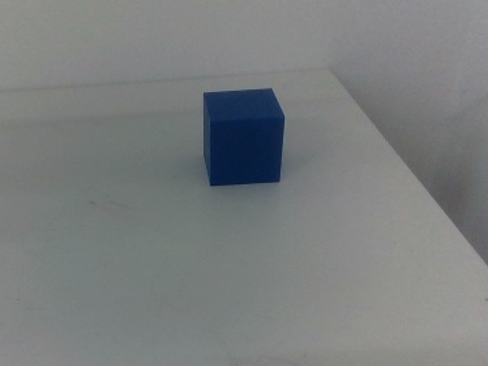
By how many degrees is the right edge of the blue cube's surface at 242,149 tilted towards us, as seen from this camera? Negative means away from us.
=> -11
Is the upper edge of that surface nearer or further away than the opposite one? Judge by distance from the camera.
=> nearer
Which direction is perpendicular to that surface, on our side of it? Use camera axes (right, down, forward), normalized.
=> x=0.18, y=0.50, z=-0.85
